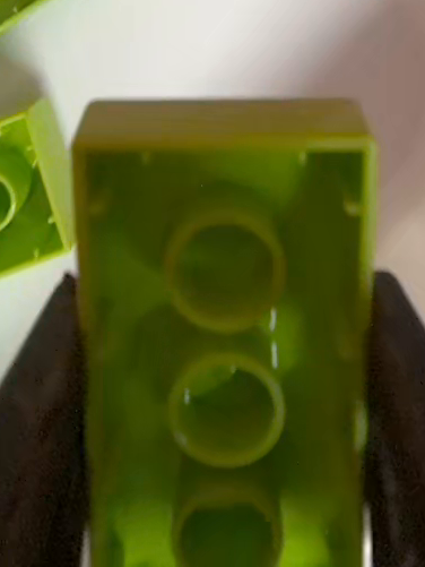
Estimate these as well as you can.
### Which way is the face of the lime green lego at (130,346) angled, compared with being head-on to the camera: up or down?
down

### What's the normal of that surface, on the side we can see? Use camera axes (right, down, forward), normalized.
[0.01, 0.46, -0.89]

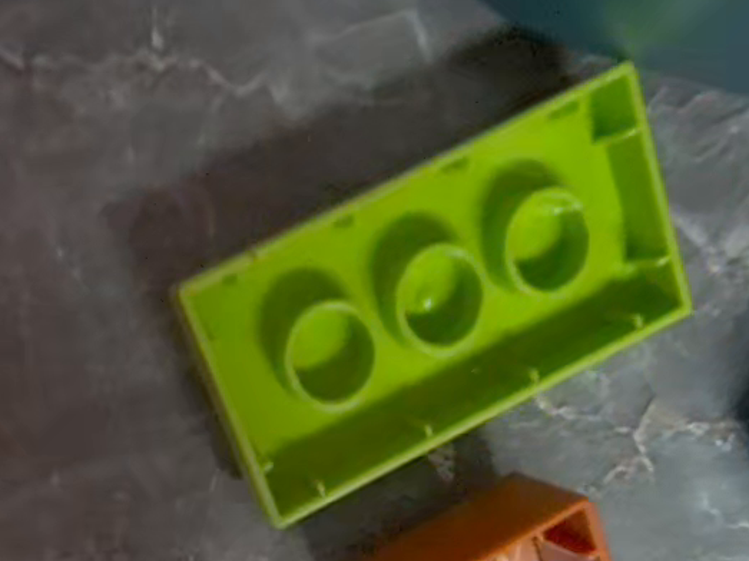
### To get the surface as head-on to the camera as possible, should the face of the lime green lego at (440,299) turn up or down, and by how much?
turn it 1° down

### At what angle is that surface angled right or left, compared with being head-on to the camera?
26° right

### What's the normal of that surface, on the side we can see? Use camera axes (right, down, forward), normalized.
[0.37, -0.04, -0.93]

